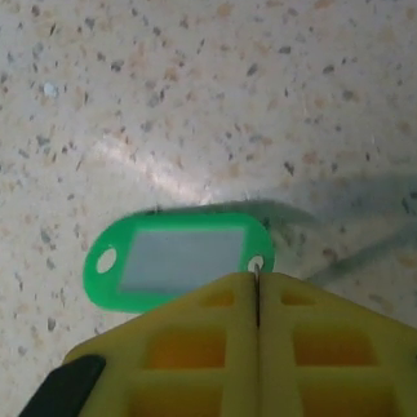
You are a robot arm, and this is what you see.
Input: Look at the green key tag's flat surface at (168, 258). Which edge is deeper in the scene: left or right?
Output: the left edge
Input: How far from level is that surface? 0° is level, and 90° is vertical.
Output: 31°
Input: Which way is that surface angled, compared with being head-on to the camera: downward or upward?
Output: up
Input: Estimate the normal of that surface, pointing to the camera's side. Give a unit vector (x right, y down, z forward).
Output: [-0.51, -0.24, -0.83]
